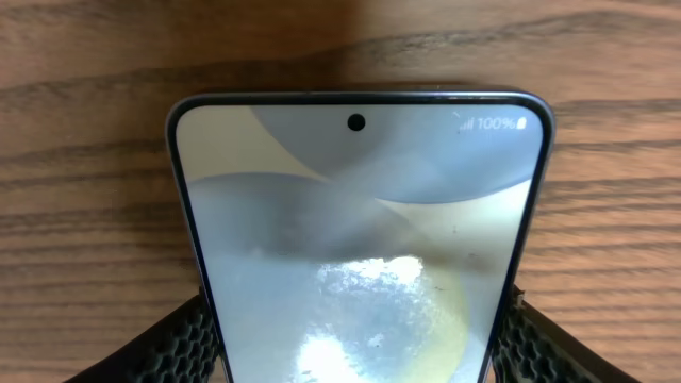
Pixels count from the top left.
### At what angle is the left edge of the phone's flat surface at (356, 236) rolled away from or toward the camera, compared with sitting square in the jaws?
0 deg

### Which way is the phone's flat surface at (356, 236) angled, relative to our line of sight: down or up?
Down

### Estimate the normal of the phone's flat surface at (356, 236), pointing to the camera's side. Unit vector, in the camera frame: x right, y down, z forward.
[-0.01, 0.43, -0.90]

